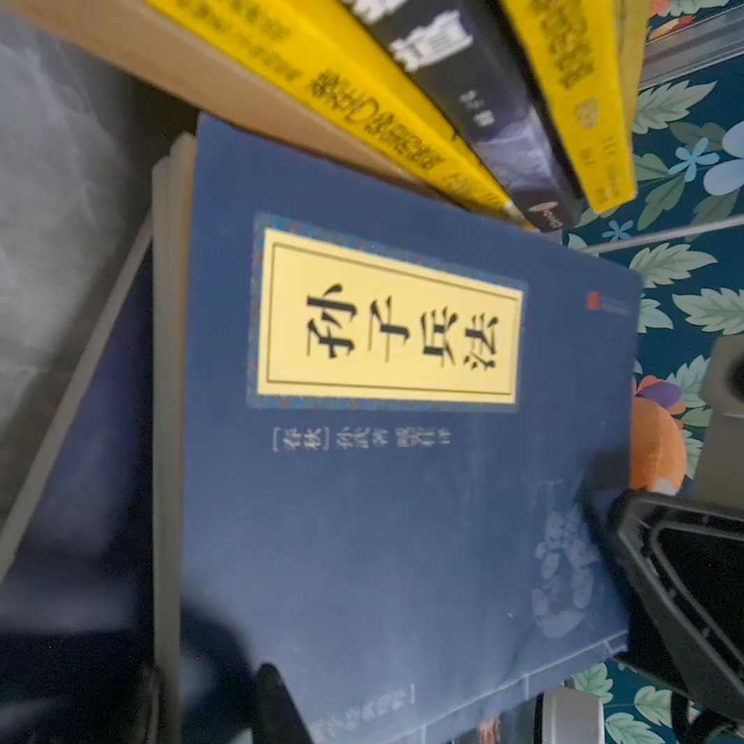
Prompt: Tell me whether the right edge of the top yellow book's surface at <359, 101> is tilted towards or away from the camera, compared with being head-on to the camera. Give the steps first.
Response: Normal (right, down, forward): x=0.17, y=0.98, z=-0.03
Result: Away.

